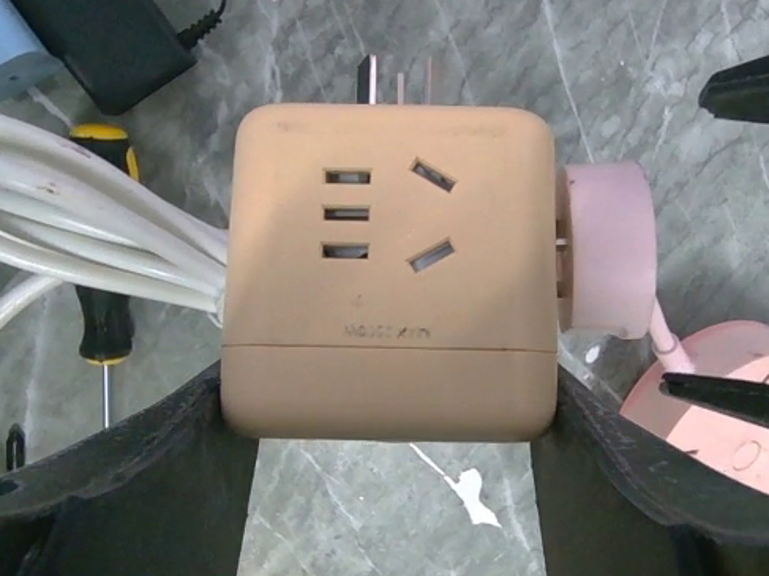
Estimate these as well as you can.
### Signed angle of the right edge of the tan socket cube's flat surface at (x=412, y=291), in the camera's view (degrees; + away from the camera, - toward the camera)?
0

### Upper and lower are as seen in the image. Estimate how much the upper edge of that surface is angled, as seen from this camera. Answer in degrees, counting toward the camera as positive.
-7

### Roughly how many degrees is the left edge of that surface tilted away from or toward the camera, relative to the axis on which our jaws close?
Toward by 1°.

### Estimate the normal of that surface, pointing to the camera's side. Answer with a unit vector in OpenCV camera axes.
(-0.04, -0.12, -0.99)

